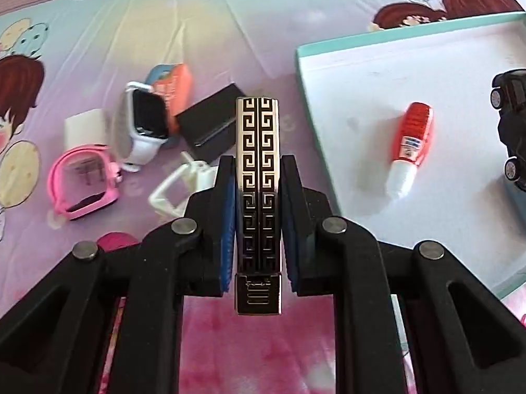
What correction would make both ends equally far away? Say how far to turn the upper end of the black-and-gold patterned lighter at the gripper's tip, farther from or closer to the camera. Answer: Turn it farther from the camera by 2°
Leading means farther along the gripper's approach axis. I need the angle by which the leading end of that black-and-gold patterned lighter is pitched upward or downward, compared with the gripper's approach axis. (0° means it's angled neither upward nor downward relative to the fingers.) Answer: Up by 55°
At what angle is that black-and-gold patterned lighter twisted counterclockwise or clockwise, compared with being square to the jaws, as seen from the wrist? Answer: CCW by 1°
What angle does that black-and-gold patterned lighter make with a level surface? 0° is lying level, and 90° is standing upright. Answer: 17°
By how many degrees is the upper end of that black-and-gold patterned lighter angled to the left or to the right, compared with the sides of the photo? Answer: Left by 1°
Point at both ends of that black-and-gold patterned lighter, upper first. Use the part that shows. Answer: <255, 97> and <258, 314>
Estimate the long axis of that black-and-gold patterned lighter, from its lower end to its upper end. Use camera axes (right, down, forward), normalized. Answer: x=-0.02, y=-1.00, z=-0.01
